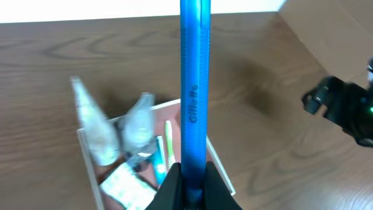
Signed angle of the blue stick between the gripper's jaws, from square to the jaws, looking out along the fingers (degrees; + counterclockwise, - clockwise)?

0

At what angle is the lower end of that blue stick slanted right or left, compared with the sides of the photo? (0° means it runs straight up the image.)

1 deg left

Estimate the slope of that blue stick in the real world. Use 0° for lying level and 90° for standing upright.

42 deg

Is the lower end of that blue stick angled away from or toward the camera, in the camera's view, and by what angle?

18 deg away

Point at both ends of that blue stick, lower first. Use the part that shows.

<193, 203> and <195, 0>

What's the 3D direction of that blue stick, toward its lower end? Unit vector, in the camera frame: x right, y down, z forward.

[0.00, 0.97, 0.25]

